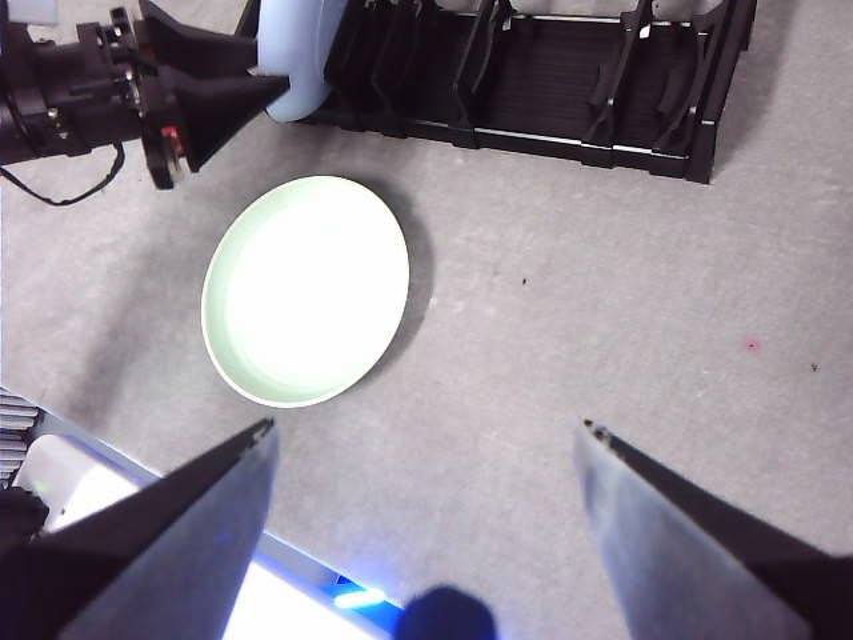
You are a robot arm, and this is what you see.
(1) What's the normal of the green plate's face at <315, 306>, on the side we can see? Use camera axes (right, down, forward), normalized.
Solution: (-0.36, -0.22, -0.90)
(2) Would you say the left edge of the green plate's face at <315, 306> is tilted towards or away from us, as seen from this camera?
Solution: Away
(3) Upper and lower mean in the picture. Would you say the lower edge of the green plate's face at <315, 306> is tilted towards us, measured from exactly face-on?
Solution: Yes
